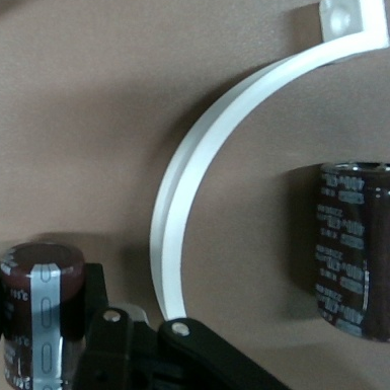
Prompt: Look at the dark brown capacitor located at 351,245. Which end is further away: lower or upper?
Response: lower

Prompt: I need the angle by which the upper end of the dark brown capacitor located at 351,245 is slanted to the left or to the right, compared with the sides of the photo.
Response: 2 deg right

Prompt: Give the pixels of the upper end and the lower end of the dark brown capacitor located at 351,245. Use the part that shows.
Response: 353,162 and 348,333

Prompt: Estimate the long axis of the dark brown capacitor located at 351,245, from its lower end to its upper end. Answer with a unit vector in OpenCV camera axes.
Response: (0.00, -0.98, -0.22)

